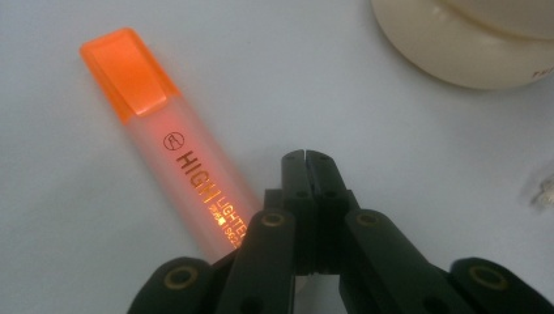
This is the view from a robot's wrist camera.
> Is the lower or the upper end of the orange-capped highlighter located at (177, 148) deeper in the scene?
upper
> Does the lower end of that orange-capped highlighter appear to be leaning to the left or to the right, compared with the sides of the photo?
right
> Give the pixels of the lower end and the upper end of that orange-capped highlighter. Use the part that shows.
(241, 244) and (103, 36)
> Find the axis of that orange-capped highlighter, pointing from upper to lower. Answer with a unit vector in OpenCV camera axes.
x=0.58, y=0.80, z=-0.15
